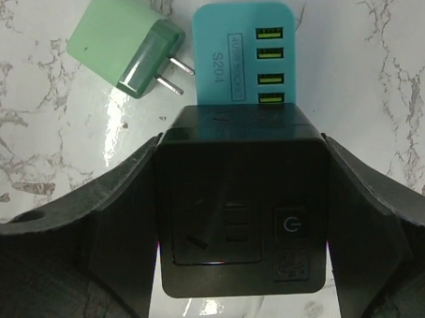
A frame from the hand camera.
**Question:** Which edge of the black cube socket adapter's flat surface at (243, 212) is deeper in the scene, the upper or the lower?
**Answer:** The lower edge

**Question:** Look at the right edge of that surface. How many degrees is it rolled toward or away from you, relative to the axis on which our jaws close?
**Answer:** 2° away from me

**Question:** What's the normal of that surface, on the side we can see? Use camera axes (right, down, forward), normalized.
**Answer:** (-0.06, 0.33, -0.94)

